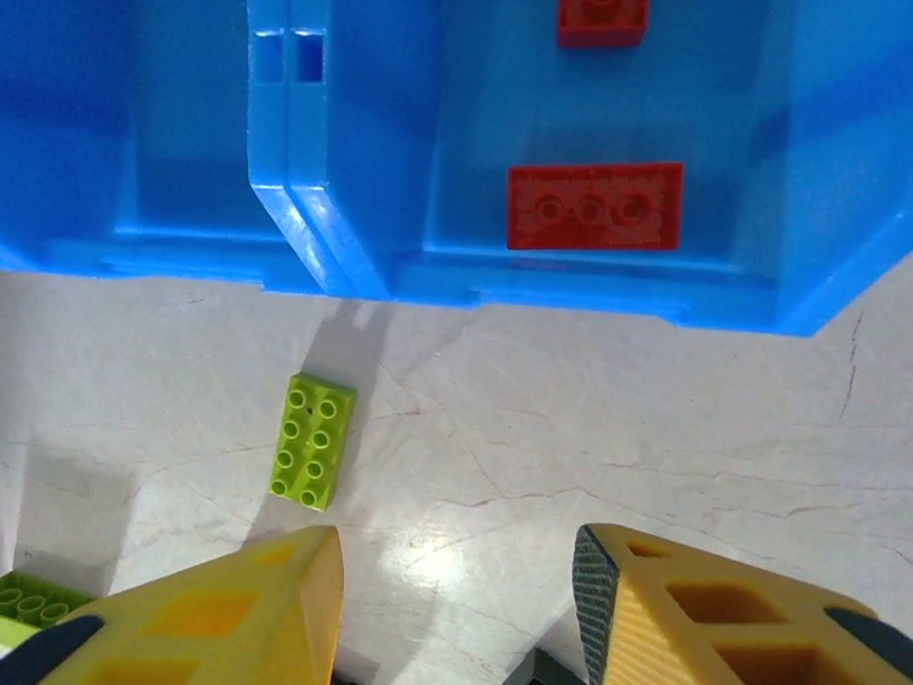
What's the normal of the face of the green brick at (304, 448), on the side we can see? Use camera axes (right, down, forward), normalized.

[-0.17, 0.17, -0.97]

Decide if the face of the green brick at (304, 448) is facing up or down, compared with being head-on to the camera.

Down.

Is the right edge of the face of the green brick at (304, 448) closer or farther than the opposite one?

Closer.

